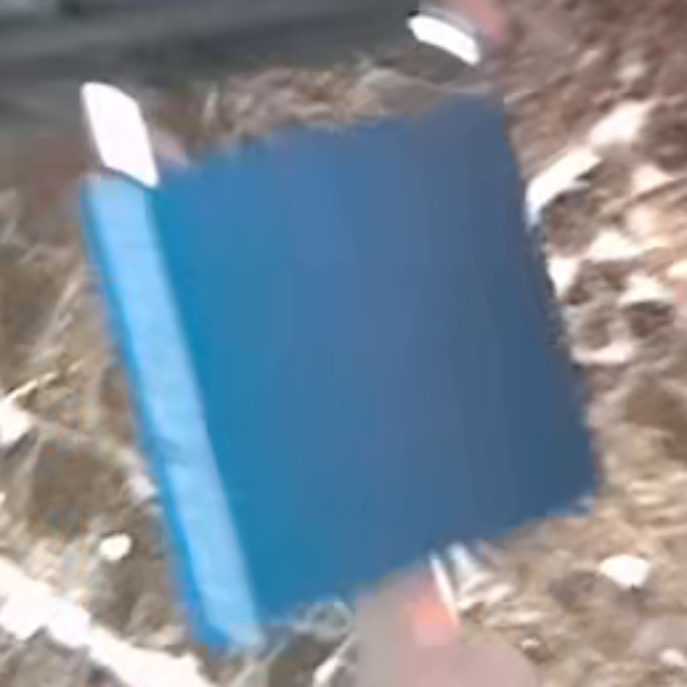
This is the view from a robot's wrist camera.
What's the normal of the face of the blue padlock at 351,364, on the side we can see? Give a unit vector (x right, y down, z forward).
x=0.22, y=0.01, z=-0.98

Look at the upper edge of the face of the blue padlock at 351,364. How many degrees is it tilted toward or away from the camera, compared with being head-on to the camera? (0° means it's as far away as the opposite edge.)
1 deg toward the camera

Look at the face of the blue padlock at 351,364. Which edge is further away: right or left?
The right edge

